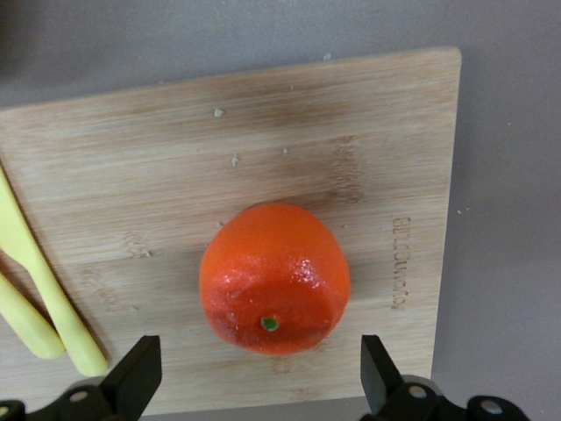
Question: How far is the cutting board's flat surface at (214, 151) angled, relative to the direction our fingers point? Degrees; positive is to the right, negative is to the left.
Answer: 0

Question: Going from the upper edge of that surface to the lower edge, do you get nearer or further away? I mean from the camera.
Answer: Further away.

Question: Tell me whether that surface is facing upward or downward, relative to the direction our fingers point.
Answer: Down.

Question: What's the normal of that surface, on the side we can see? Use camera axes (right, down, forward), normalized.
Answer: x=0.00, y=0.44, z=-0.90

